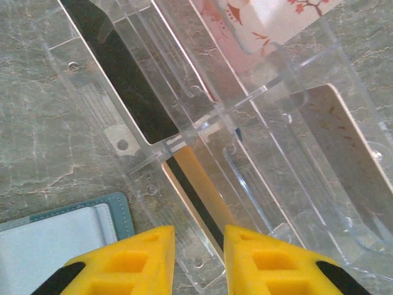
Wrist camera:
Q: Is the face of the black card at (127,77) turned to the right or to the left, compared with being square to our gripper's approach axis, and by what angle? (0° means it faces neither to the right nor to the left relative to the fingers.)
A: to the right by 15°
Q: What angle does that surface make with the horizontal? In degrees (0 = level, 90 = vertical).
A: 1°
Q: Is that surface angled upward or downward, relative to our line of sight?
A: upward
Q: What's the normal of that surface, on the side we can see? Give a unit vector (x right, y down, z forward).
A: [0.21, -0.07, -0.98]
